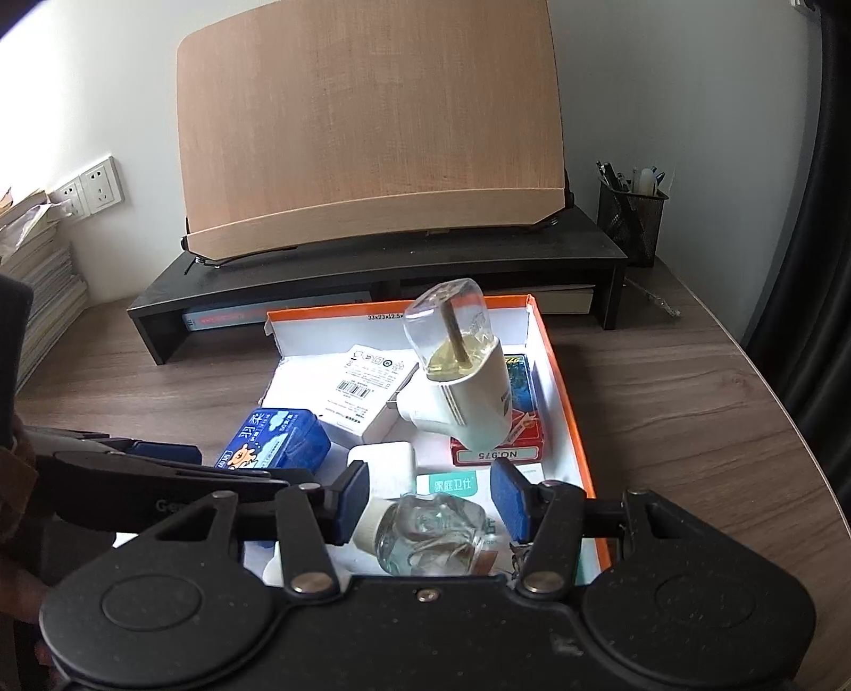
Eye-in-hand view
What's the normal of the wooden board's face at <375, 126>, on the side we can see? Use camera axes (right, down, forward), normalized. [-0.03, 0.39, -0.92]
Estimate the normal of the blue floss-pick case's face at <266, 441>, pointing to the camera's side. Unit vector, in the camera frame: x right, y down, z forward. [-0.18, -0.77, -0.61]
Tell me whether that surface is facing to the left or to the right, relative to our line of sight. left
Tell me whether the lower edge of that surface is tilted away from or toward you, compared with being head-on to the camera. toward
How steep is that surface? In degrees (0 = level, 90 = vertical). 5 deg
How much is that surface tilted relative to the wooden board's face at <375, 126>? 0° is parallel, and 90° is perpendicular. 74 deg
